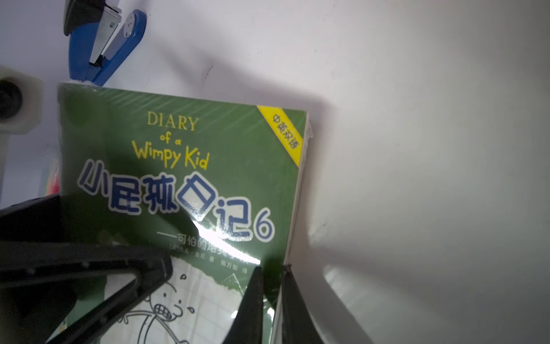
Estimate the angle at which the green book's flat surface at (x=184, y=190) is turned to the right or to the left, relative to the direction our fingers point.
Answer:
15 degrees to the left.
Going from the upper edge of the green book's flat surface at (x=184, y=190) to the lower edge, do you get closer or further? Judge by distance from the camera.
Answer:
Further.
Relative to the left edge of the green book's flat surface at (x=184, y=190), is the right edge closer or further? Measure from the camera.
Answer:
Closer.
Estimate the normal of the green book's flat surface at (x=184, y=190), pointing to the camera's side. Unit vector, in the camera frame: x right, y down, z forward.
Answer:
[-0.22, 0.07, -0.97]
